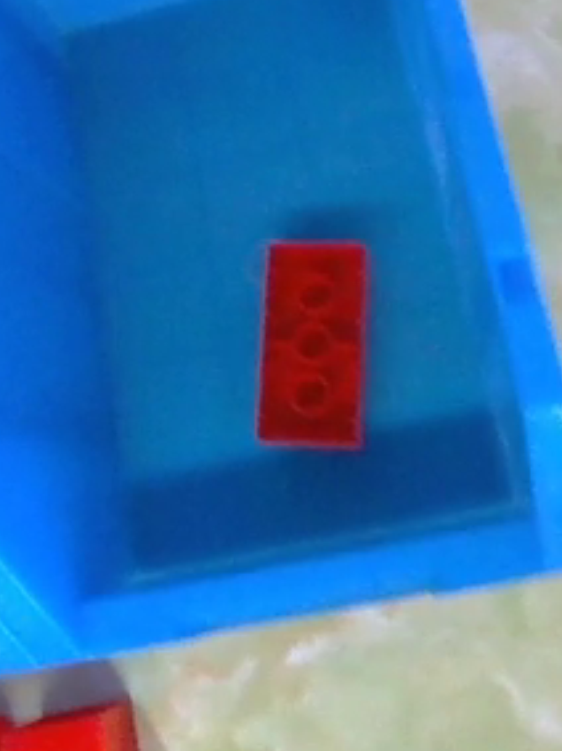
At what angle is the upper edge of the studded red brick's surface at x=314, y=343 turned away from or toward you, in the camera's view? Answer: Away from me by 7 deg.
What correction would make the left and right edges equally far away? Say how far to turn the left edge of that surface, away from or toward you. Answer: Turn it toward me by 3 deg.
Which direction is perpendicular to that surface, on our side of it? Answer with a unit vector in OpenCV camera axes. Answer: (-0.08, -0.09, -0.99)
